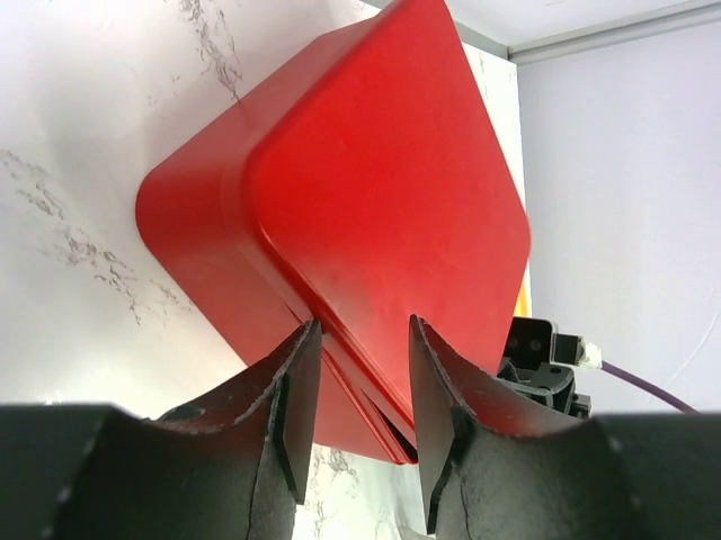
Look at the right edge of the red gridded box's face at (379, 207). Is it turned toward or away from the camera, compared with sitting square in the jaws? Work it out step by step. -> Normal (right, down, forward): [0.79, -0.07, -0.60]
Line between the fingertips: [1.00, -0.01, -0.02]
Result: Away.
